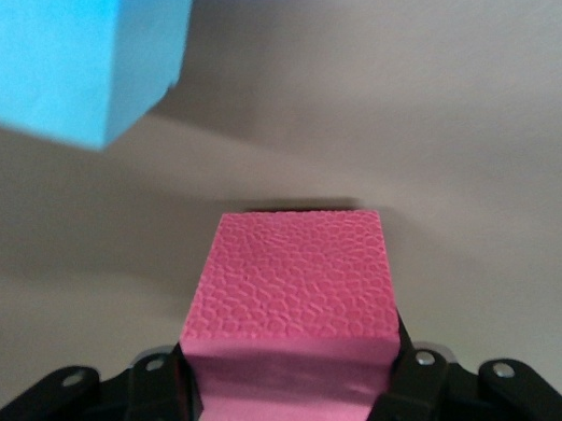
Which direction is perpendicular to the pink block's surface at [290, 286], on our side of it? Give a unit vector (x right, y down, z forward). [-0.05, -0.83, -0.56]
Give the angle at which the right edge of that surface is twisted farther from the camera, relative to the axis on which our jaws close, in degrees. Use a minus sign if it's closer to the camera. 1
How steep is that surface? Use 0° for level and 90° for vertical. 88 deg
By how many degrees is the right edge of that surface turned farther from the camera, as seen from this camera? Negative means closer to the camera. -4
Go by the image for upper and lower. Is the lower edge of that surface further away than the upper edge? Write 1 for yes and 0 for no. 0
